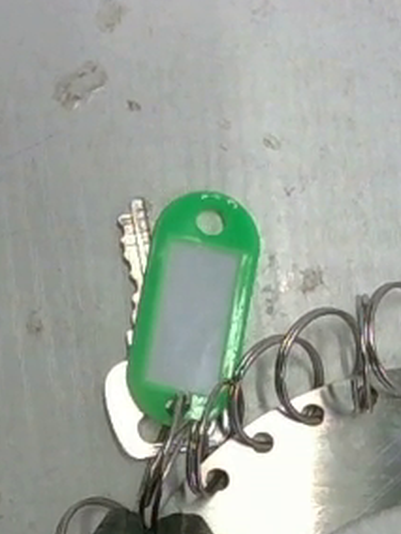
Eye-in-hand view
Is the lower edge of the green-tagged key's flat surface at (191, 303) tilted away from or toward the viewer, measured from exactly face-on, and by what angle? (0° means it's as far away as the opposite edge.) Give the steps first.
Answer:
Normal (right, down, forward): x=0.07, y=-0.28, z=-0.96
Result: toward by 14 deg
